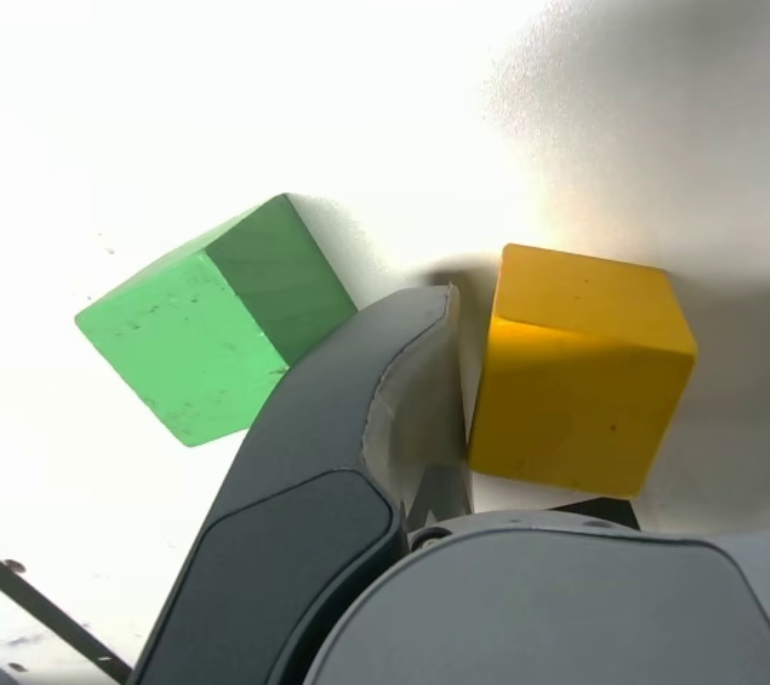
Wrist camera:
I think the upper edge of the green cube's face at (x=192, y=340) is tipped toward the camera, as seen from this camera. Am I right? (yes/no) Yes
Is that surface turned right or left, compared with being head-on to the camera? Left
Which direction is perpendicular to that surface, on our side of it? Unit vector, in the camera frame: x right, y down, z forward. [-0.24, 0.50, -0.83]
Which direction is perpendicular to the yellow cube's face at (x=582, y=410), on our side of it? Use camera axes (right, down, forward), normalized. [-0.29, 0.47, -0.83]
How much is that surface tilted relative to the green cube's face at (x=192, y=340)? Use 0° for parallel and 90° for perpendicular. 4 deg
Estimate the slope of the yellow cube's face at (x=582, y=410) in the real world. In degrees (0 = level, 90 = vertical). 4 deg
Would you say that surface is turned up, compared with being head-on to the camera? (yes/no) No
